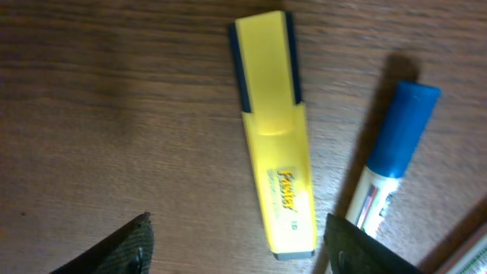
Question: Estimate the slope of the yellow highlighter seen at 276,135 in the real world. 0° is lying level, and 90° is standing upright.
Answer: 1 deg

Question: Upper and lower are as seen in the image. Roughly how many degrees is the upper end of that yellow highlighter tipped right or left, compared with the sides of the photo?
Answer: 8 deg left

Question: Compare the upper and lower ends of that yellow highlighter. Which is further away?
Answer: lower

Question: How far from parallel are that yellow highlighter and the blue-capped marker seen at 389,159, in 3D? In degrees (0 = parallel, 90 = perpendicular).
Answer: 20 deg

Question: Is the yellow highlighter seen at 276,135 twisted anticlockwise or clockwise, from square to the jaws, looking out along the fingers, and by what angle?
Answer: 11 deg anticlockwise

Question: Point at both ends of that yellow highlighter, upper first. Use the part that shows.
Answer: 258,14 and 294,258

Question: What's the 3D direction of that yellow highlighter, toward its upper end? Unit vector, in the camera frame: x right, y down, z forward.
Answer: [-0.18, -0.90, -0.40]

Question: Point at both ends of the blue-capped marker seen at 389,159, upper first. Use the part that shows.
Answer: 422,84 and 358,229

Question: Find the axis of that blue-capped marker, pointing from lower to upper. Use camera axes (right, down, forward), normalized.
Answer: [0.17, -0.91, -0.38]

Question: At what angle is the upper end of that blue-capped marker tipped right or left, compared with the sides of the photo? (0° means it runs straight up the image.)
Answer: 24 deg right

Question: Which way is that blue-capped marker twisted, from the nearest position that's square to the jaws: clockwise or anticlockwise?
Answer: clockwise

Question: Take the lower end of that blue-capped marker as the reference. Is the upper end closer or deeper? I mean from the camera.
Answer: closer

